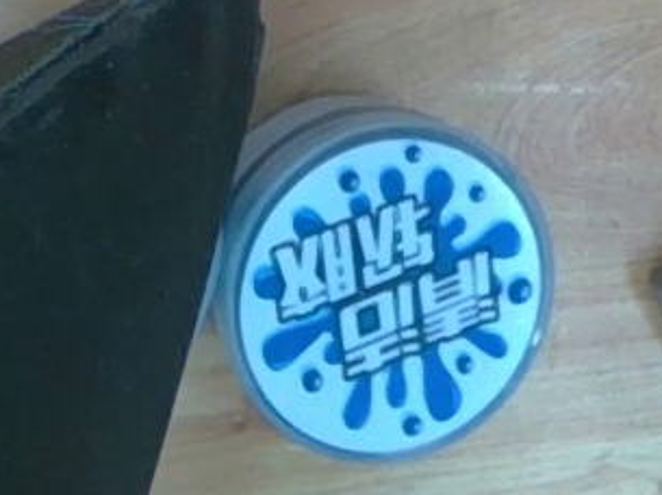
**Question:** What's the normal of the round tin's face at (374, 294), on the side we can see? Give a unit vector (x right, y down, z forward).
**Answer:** [0.18, 0.16, -0.97]

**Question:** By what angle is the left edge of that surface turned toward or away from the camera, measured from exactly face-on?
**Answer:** 12° toward the camera

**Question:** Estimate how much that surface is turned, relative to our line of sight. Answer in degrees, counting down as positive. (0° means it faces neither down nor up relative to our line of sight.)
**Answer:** 11

